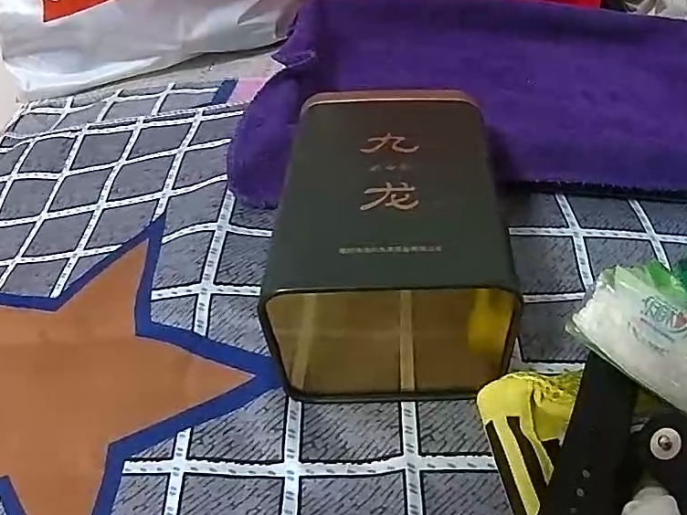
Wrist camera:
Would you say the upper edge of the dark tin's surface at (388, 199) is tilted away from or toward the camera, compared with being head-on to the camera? away from the camera
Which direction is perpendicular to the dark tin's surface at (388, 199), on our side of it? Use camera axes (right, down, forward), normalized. [-0.09, -0.71, -0.70]
